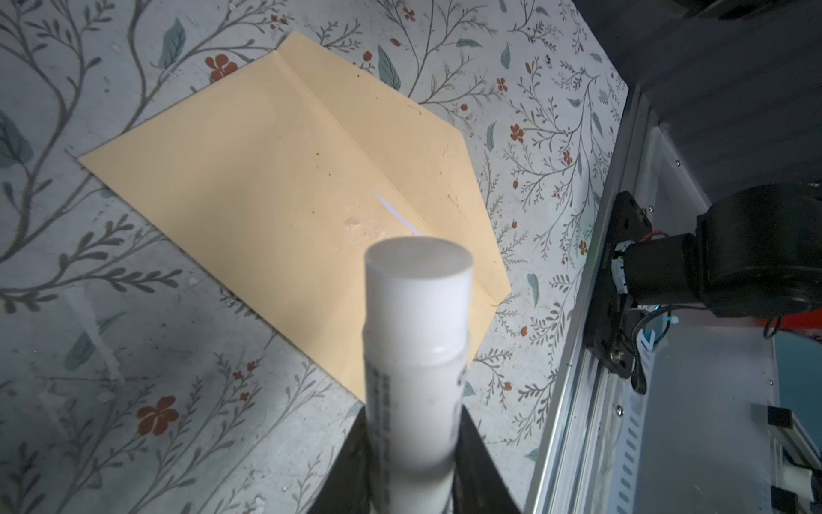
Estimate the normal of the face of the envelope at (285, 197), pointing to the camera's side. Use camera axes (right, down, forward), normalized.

(0.48, -0.17, -0.86)

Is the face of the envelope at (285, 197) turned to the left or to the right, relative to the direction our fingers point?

to the right

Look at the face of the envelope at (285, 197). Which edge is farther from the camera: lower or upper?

the upper edge

